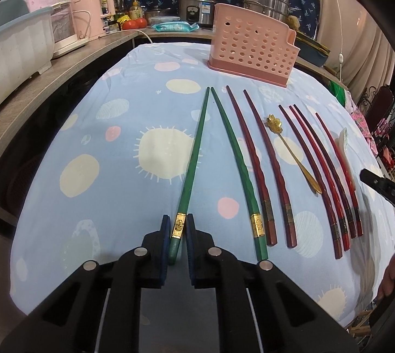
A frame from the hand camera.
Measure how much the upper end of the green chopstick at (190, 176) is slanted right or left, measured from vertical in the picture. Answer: right by 12 degrees
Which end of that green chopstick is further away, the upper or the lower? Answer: upper
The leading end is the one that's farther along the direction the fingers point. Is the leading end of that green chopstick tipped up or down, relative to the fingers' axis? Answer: up
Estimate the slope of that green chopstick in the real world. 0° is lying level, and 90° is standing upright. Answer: 0 degrees
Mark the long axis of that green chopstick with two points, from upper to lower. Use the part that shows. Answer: (208, 87) and (169, 264)
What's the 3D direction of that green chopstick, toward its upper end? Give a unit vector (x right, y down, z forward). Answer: [0.15, -0.83, 0.54]
